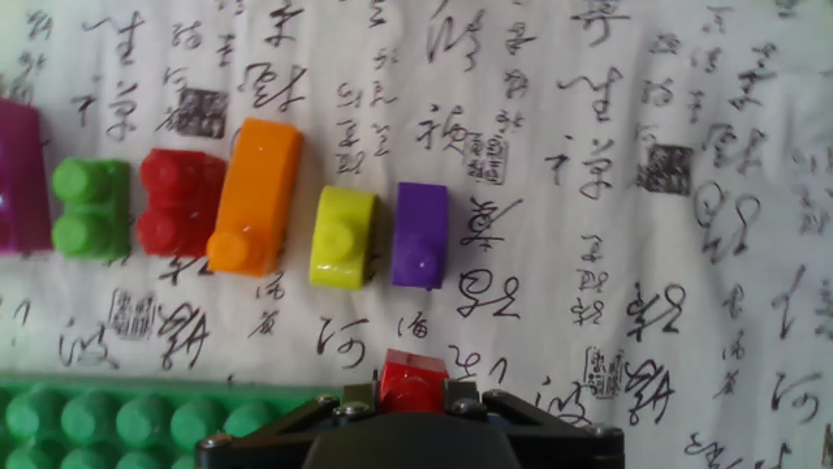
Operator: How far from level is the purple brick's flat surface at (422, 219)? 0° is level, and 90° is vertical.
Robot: 31°.
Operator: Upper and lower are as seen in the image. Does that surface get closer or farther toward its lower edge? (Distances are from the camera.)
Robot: Closer.
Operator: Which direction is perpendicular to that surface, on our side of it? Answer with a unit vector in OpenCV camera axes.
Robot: (0.02, -0.49, -0.87)
